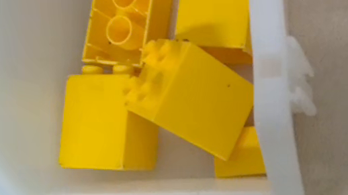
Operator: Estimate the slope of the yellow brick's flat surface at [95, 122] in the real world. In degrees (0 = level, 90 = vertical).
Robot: 2°.
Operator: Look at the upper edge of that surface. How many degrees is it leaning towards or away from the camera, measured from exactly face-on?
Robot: 7° away.
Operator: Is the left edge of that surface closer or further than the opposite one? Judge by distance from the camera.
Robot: Further.
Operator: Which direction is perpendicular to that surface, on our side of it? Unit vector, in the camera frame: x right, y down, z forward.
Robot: [-0.40, -0.14, -0.91]
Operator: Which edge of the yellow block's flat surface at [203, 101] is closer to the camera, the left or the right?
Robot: Left.
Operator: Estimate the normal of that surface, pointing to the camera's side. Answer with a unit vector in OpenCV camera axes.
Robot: [0.33, 0.11, -0.94]
